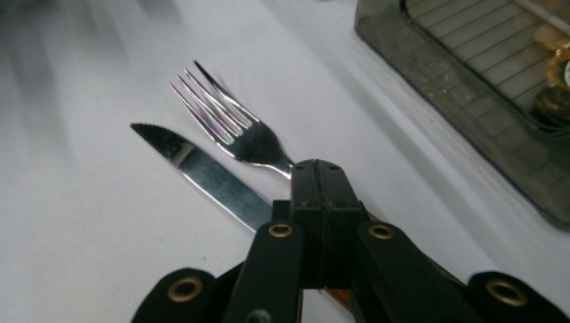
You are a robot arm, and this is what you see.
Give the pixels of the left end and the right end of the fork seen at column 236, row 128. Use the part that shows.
column 172, row 80 and column 293, row 172
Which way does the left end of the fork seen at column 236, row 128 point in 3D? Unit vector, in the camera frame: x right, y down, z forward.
x=-0.74, y=-0.56, z=0.38
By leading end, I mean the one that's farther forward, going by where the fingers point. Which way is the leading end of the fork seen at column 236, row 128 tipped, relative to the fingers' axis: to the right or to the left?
To the left
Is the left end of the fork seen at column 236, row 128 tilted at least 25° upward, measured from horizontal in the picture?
Yes
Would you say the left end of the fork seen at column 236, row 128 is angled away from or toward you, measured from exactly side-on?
Away from me
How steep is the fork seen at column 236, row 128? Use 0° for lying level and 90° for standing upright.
2°
